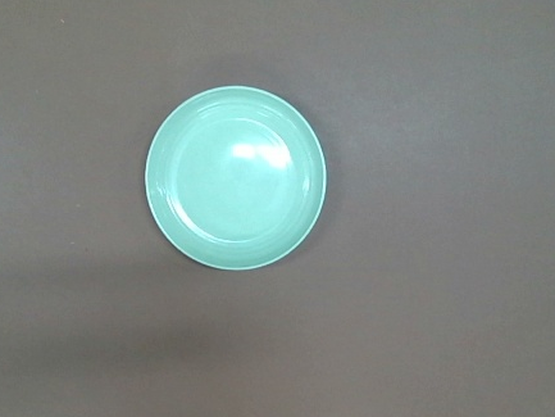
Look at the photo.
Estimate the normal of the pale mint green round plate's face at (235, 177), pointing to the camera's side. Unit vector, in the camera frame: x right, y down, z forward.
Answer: [0.02, 0.04, -1.00]
